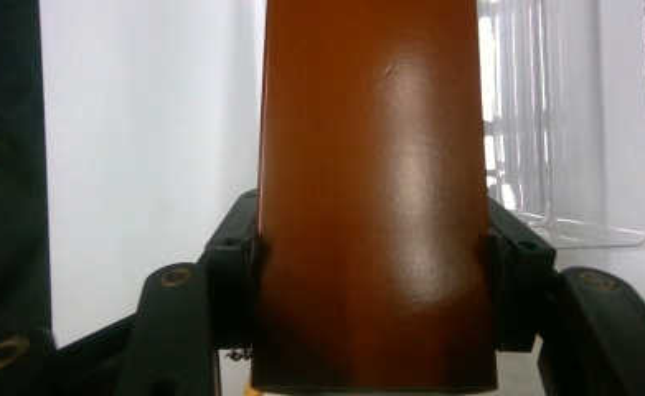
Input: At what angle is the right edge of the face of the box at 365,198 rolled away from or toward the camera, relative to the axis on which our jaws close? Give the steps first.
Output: Normal (right, down, forward): x=-0.05, y=-0.09, z=-1.00
Line between the fingertips: x=1.00, y=0.01, z=0.00
Result: toward by 3°
